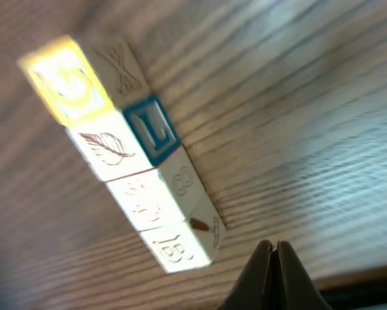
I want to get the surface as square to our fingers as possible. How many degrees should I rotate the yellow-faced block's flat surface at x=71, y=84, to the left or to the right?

Turn it 7° to the right

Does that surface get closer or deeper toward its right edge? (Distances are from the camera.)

Closer

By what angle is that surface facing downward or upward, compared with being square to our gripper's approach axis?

2° downward

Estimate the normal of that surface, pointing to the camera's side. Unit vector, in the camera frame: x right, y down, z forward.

(-0.37, 0.44, -0.82)

